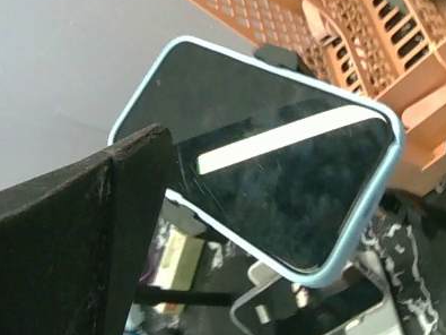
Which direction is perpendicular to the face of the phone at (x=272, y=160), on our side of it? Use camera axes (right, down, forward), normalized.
[-0.59, -0.32, -0.75]
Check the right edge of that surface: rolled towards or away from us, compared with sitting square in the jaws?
towards
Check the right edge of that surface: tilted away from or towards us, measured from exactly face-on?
towards
